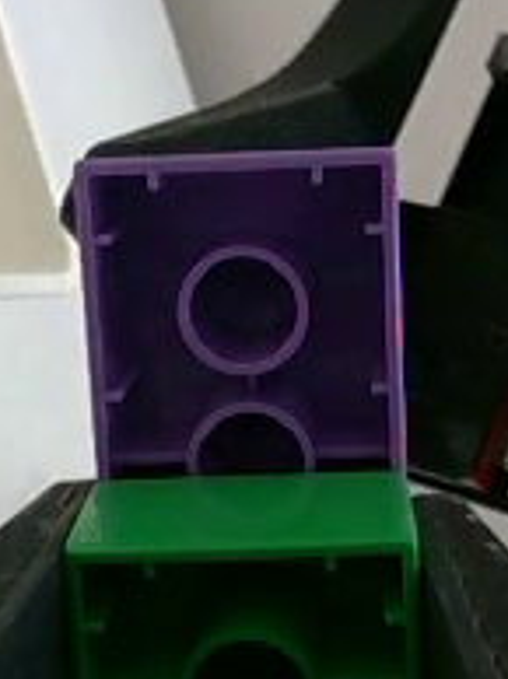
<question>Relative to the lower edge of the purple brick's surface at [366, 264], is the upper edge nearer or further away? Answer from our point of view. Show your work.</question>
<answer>Normal (right, down, forward): (-0.06, 0.22, -0.97)
Result: Nearer</answer>
